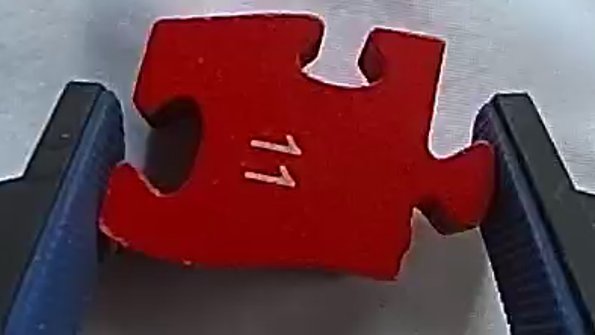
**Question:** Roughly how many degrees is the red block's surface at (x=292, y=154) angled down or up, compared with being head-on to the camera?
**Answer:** Up by 7 deg

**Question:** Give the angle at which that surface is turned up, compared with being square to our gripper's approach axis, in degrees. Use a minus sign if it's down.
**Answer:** 40

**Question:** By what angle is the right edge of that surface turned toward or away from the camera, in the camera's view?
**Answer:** Away by 1 deg

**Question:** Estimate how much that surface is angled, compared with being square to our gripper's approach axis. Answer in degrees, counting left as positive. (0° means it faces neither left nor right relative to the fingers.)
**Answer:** -2

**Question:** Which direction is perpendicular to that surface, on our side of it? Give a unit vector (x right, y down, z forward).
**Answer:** (0.03, -0.11, -0.99)

